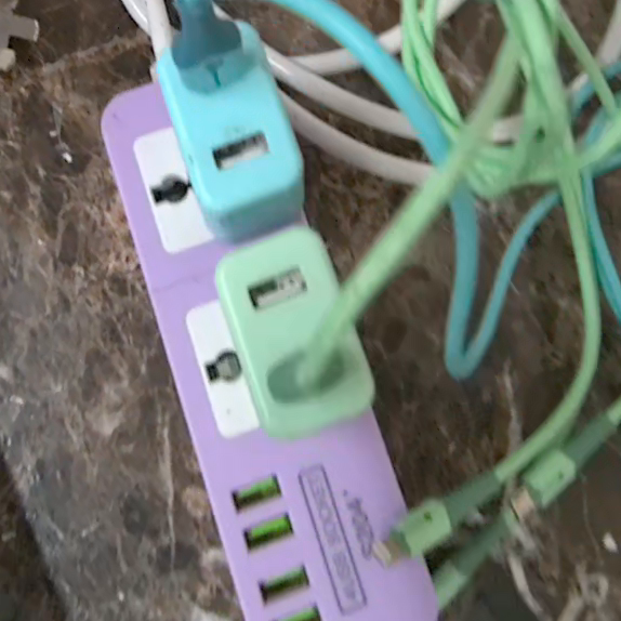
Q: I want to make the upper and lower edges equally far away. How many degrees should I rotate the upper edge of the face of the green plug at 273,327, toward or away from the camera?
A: turn it 4 degrees toward the camera
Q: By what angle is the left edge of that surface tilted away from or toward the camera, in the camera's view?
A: 4 degrees away
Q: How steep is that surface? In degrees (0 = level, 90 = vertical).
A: 6 degrees
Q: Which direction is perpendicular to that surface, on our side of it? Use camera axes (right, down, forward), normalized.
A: x=-0.01, y=-0.09, z=-1.00
